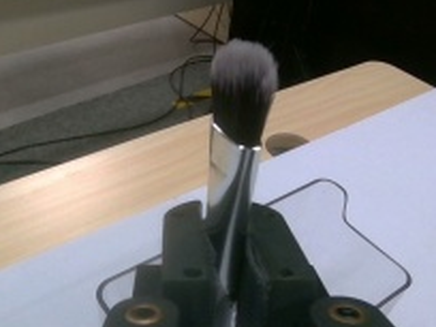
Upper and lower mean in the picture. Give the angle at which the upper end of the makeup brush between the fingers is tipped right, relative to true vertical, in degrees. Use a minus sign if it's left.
-6
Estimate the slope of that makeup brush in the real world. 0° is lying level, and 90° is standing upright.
71 degrees
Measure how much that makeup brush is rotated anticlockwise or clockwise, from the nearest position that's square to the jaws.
Clockwise by 4 degrees
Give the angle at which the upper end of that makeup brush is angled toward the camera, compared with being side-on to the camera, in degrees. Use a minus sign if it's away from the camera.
21
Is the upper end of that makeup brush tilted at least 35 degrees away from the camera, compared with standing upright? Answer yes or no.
No
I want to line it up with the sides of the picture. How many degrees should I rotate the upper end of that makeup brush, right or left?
Turn it left by 7 degrees
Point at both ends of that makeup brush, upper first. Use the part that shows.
column 249, row 41 and column 219, row 290
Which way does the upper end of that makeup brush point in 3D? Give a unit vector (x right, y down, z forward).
(0.10, -0.94, -0.33)
